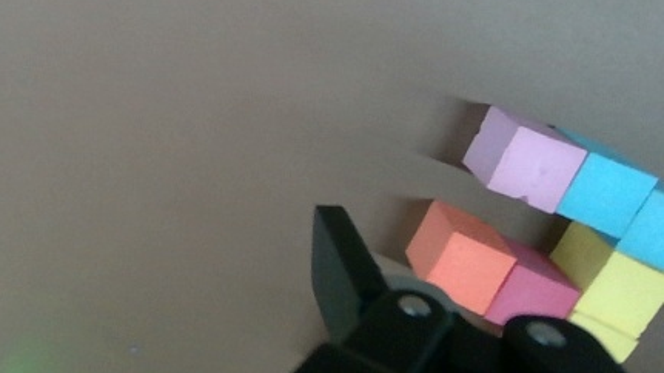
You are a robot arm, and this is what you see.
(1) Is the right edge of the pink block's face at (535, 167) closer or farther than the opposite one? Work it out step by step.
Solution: Normal (right, down, forward): x=0.12, y=0.42, z=-0.90
Result: Farther.
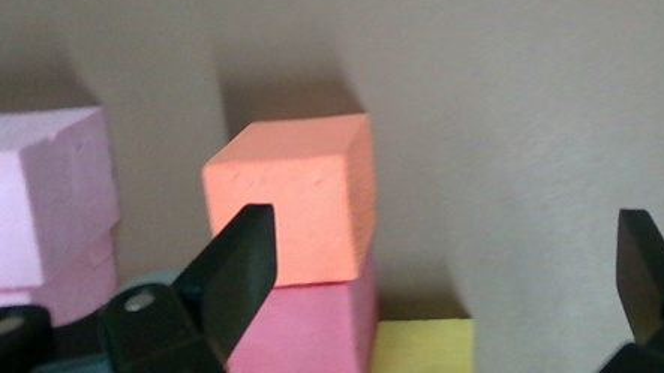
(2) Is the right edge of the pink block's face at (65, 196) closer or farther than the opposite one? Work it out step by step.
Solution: Normal (right, down, forward): x=0.97, y=-0.03, z=-0.24
Result: Farther.
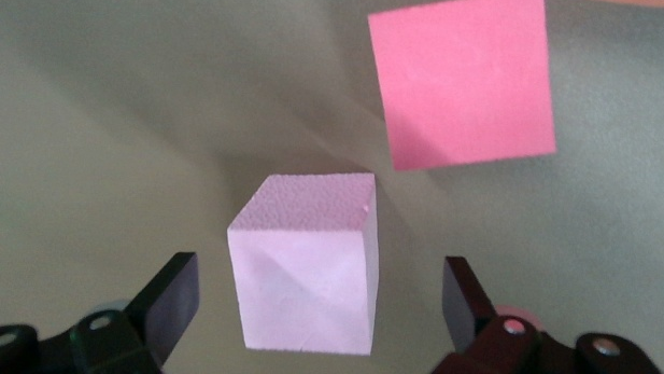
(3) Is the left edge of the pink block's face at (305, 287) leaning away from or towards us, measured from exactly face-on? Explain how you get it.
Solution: Normal (right, down, forward): x=-0.16, y=0.41, z=-0.90
Result: Away.
